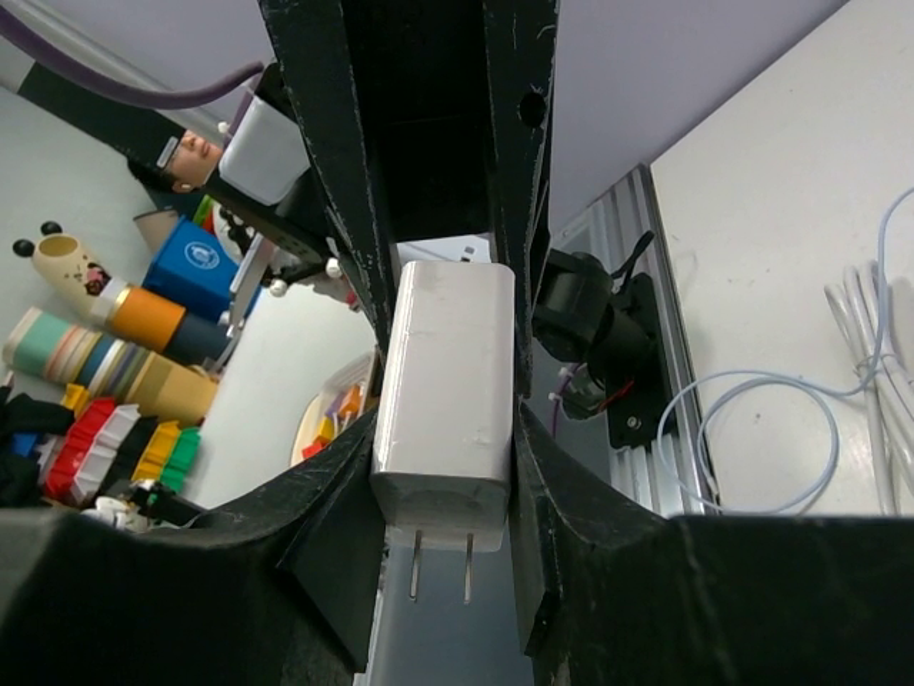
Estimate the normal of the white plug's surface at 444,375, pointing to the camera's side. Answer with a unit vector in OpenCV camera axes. [-0.04, -0.56, -0.83]
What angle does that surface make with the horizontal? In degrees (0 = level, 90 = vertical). 50°
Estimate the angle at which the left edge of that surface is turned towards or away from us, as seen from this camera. away by 4°
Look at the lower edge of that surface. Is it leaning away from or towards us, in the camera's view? towards
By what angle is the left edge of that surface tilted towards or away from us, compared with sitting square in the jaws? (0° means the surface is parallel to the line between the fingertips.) away by 1°
